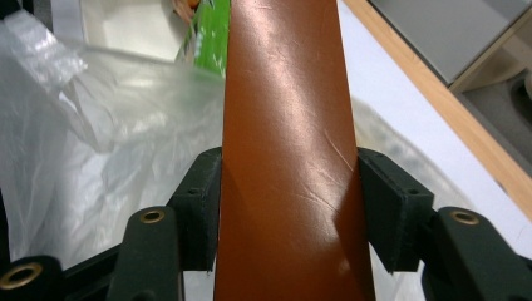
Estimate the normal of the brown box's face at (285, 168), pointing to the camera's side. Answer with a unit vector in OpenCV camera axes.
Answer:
x=0.06, y=-0.33, z=-0.94
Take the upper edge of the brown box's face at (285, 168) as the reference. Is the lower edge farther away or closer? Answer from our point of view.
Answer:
closer
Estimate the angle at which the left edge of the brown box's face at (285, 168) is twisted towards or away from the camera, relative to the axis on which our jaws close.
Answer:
towards the camera by 3 deg
